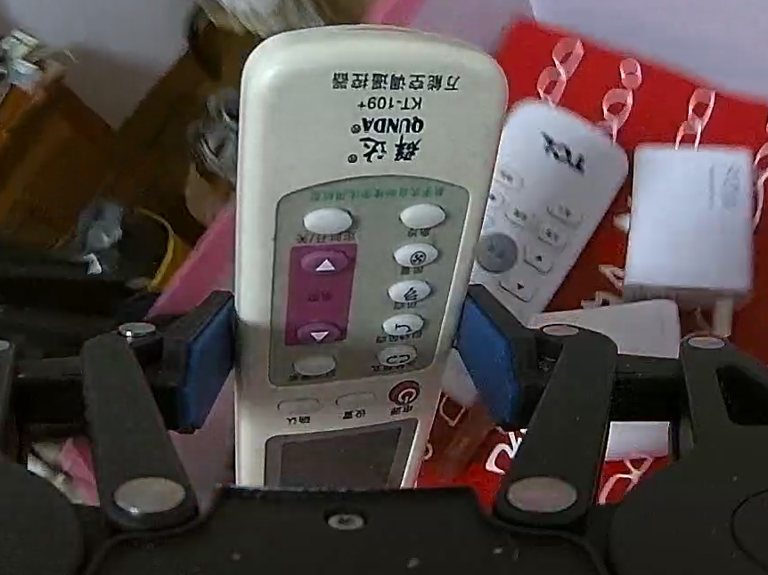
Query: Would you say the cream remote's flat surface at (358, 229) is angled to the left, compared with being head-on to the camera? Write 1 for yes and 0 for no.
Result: 0
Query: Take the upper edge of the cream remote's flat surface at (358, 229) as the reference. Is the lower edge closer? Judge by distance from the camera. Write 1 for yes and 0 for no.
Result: 0
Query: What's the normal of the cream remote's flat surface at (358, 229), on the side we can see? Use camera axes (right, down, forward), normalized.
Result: [0.24, 0.57, -0.79]
